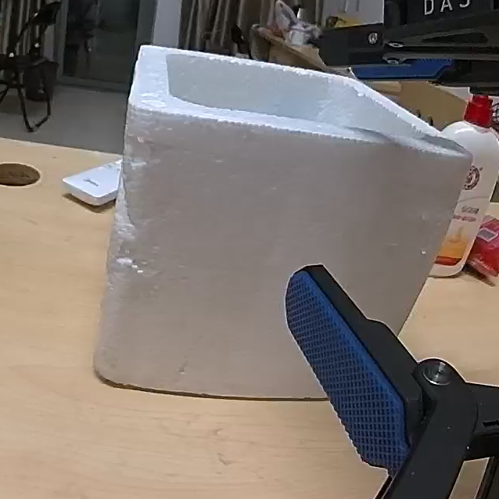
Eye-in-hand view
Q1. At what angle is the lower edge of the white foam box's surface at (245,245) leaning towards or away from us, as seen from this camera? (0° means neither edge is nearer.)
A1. 32° away

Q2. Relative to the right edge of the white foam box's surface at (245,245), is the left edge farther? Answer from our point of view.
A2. no

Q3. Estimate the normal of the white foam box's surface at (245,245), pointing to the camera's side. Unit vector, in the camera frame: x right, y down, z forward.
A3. x=0.16, y=0.53, z=-0.83

